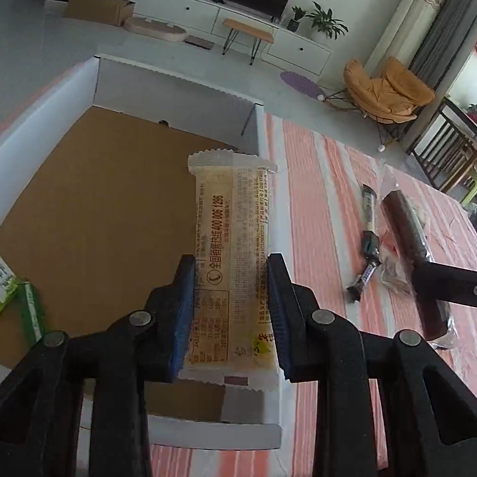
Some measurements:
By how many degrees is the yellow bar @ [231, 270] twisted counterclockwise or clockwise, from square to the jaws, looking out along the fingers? 0 degrees
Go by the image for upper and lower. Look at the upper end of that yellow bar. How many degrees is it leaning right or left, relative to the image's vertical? 0 degrees
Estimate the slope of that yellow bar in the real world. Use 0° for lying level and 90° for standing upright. 20 degrees
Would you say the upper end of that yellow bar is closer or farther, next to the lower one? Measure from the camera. farther
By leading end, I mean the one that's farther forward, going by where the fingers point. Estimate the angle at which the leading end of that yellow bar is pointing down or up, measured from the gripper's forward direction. up by 50 degrees
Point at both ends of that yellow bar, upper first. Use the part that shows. [230, 150] and [231, 389]
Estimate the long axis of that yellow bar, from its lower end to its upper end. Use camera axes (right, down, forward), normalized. x=-0.01, y=-0.97, z=0.26
